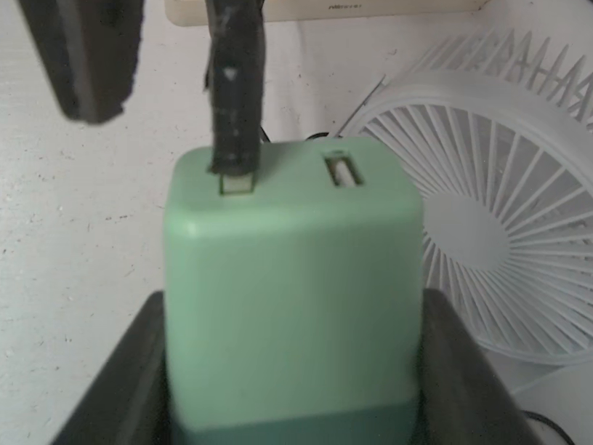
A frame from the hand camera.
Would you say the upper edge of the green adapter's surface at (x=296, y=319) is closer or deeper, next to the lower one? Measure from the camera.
closer
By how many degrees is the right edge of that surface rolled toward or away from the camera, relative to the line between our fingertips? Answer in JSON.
{"direction": "away", "degrees": 6}
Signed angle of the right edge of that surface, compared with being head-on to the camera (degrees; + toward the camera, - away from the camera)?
-11
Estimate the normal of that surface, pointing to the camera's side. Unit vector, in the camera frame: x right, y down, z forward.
(0.17, 0.42, -0.89)
